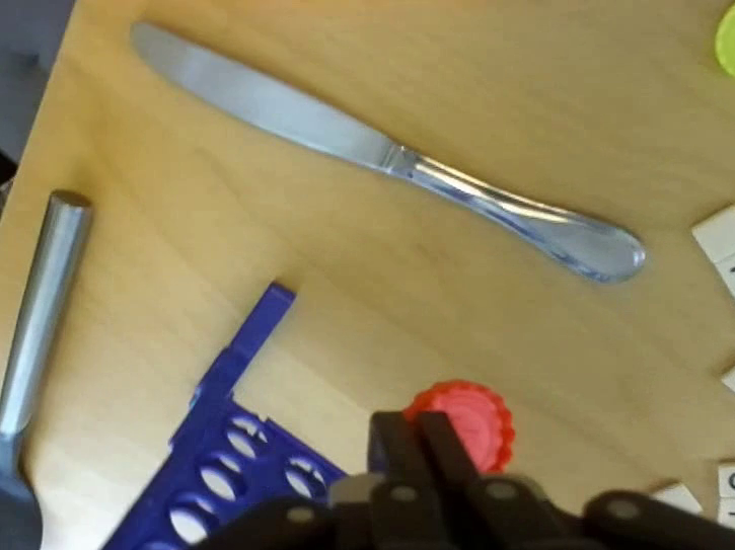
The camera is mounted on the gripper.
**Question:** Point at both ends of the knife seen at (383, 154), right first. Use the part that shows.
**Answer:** (639, 269) and (129, 38)

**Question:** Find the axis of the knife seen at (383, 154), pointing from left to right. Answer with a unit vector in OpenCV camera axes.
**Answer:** x=0.91, y=0.42, z=0.00

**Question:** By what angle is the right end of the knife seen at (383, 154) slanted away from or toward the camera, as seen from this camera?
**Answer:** toward the camera by 3 deg

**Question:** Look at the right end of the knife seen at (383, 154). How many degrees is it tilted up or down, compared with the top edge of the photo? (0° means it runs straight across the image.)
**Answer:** down by 24 deg

